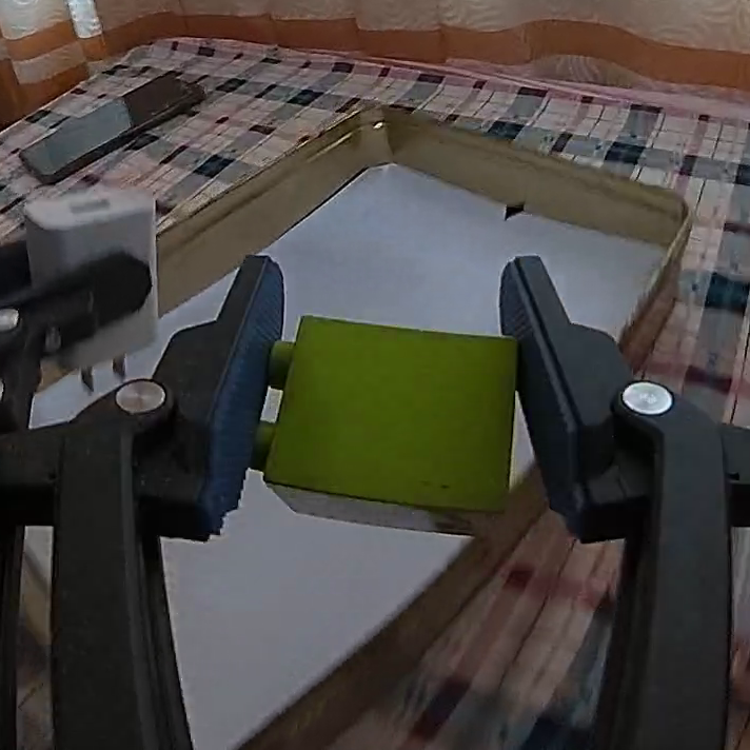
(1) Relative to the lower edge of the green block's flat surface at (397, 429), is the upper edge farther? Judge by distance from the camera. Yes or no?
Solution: Yes
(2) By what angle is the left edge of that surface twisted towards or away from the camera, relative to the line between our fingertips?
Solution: Away by 1°
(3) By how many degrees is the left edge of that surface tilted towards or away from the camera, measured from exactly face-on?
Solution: 0°
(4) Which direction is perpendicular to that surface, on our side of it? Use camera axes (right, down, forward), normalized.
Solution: x=-0.04, y=-0.35, z=-0.94
